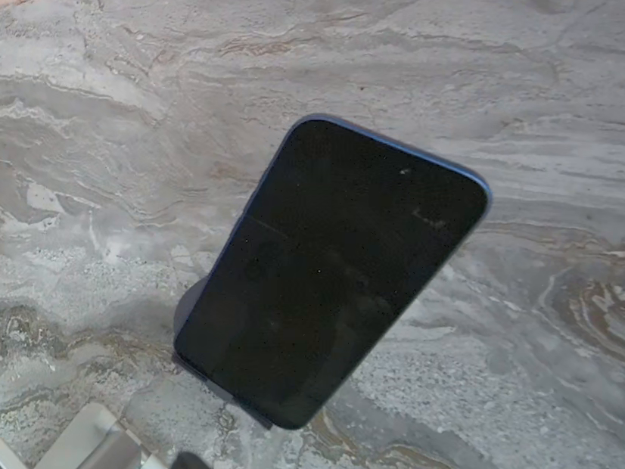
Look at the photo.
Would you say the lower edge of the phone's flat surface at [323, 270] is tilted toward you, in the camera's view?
No.
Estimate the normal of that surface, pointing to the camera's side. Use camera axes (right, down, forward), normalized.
(-0.14, 0.37, -0.92)
